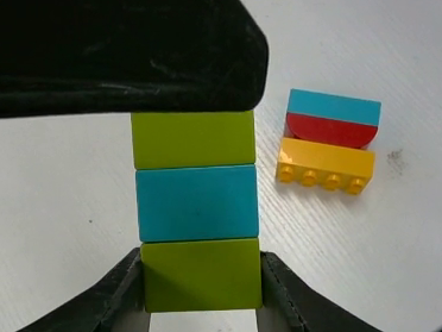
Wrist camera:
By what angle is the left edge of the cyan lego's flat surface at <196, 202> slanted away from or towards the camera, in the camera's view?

5 degrees away from the camera

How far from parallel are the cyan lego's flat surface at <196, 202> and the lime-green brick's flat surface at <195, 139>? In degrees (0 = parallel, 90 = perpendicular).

1 degree

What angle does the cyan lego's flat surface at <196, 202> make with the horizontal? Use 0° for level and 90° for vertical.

26 degrees

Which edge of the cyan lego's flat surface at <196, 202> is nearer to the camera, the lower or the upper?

the upper edge

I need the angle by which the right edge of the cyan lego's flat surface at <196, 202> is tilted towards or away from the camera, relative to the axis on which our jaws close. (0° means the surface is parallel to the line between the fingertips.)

3 degrees towards the camera

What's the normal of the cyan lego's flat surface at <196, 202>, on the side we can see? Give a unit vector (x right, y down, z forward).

[-0.03, 0.09, -1.00]

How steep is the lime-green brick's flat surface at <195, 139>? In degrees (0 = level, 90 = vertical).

25 degrees

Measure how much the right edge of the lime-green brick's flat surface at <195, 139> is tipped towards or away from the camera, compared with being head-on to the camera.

4 degrees towards the camera

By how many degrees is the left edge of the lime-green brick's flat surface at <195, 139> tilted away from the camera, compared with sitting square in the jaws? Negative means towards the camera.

2

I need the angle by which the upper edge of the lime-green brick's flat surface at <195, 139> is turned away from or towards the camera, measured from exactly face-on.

1 degree towards the camera

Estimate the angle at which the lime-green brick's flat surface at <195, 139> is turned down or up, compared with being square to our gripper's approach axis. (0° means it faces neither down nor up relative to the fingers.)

41 degrees up

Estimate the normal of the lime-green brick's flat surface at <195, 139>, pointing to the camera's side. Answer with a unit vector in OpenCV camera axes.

[-0.02, 0.08, -1.00]

